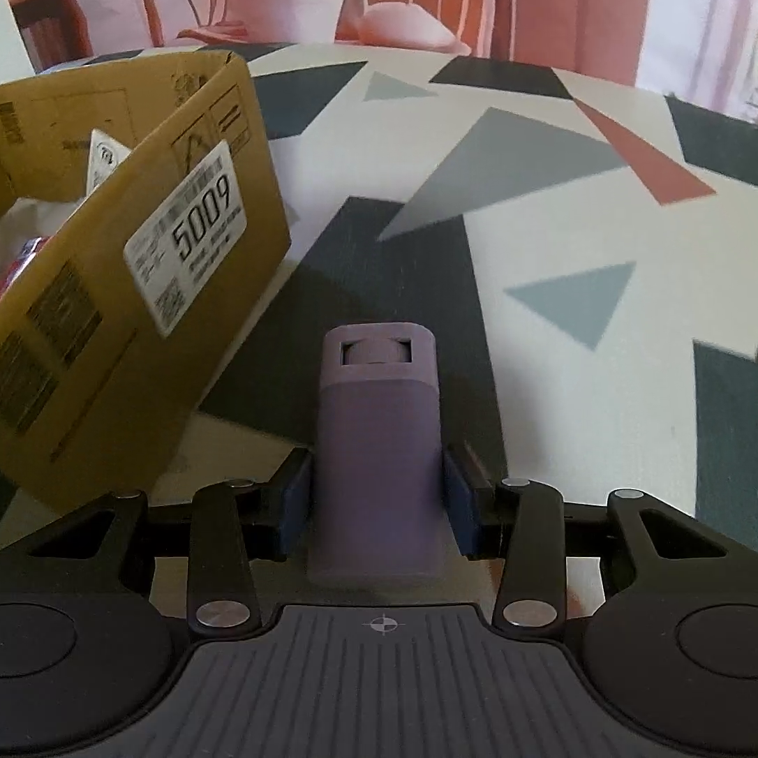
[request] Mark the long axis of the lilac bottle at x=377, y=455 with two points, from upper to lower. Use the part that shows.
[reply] x=381, y=323 and x=372, y=586
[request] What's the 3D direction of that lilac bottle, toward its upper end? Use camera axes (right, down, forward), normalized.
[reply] [0.03, -0.90, 0.43]
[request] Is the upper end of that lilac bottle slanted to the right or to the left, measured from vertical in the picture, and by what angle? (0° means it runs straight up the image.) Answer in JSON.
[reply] {"direction": "right", "degrees": 2}
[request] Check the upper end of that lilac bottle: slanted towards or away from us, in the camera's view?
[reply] away
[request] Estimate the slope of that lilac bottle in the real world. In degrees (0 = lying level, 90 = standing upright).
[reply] 9 degrees
